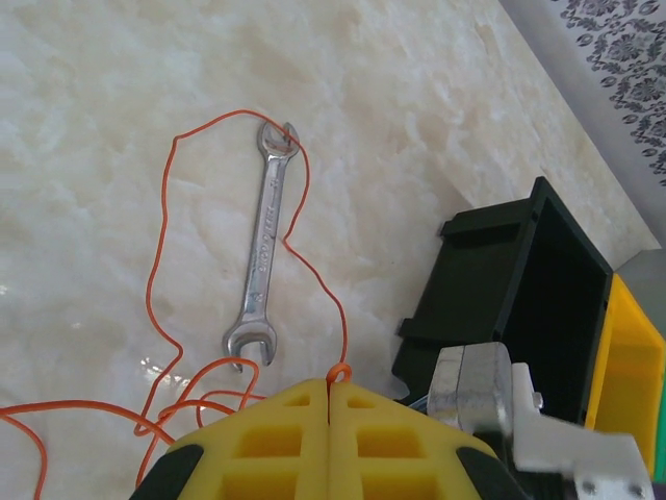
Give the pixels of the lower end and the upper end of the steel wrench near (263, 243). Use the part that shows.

(246, 363) and (280, 124)

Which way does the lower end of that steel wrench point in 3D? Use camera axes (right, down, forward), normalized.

[-0.10, 0.97, -0.21]

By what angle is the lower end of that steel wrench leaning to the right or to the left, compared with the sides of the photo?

8 deg to the left

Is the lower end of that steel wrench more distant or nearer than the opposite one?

nearer

